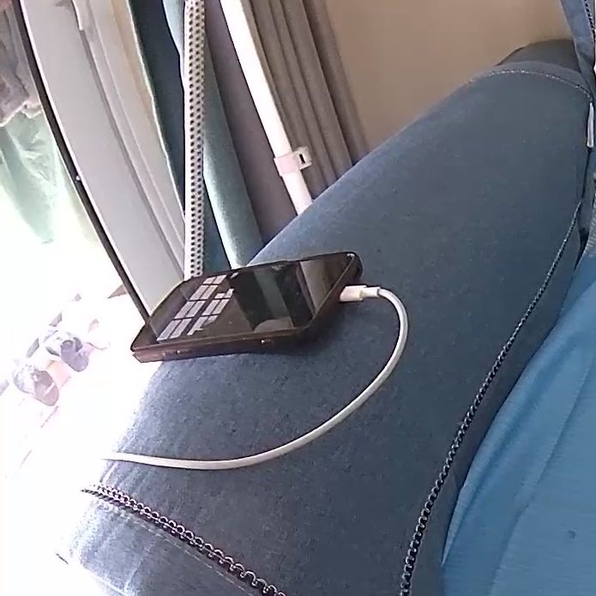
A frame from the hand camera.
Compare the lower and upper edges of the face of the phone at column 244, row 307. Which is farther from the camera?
The upper edge.
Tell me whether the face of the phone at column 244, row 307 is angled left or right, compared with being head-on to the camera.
Left.
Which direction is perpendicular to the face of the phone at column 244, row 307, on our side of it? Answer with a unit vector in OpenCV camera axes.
(-0.38, -0.79, -0.47)
